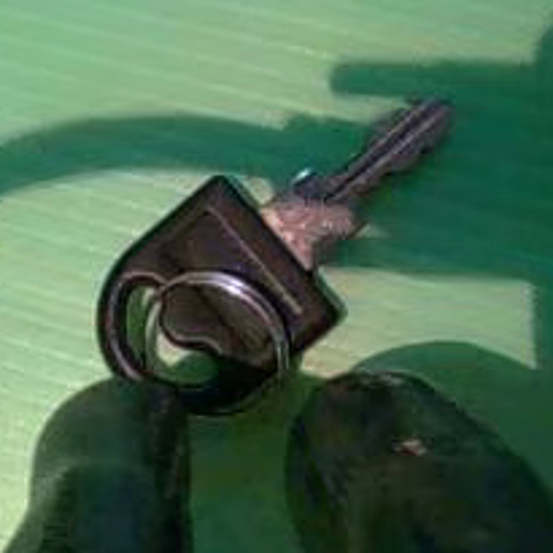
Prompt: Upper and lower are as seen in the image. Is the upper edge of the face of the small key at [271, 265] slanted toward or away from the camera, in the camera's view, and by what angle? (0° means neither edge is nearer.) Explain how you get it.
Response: Normal (right, down, forward): x=-0.13, y=-0.02, z=-0.99
Result: 1° away

